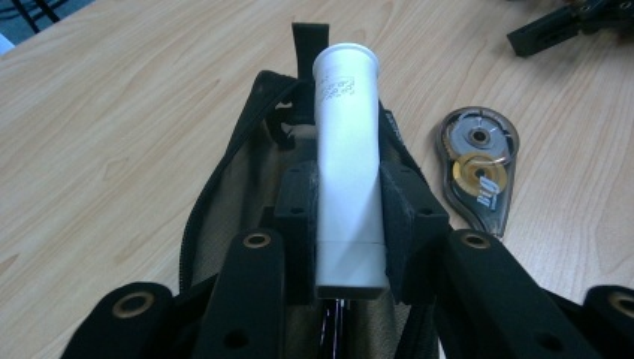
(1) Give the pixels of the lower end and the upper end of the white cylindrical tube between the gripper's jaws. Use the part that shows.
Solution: (354,298) and (341,43)
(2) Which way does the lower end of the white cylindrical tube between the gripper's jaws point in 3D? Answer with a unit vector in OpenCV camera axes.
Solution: (0.01, 0.91, -0.42)
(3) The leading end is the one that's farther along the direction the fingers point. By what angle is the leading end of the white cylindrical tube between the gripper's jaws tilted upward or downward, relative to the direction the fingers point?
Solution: 47° upward
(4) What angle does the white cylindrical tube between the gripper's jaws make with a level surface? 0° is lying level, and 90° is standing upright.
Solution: 5°
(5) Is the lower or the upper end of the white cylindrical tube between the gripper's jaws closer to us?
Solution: The lower end
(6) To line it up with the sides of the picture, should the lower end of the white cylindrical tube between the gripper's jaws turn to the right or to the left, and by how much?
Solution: Turn it 3° to the left
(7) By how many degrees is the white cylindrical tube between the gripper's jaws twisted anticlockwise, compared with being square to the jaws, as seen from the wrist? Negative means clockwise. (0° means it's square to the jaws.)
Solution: 0
